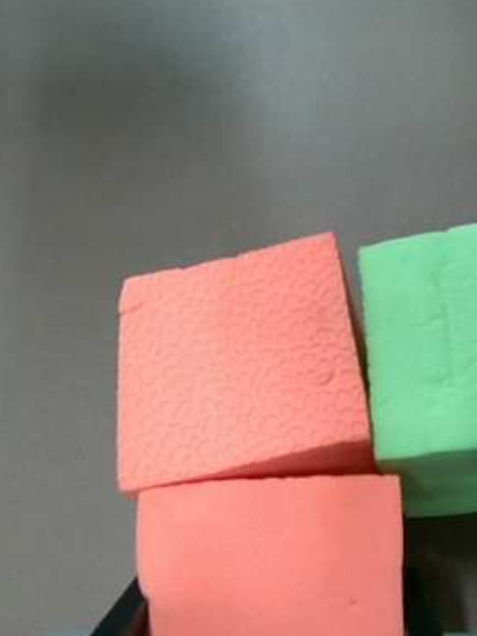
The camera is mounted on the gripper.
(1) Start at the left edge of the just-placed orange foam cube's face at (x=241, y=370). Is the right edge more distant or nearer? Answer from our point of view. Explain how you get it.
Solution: Normal (right, down, forward): [-0.28, -0.50, -0.82]
Result: Nearer.
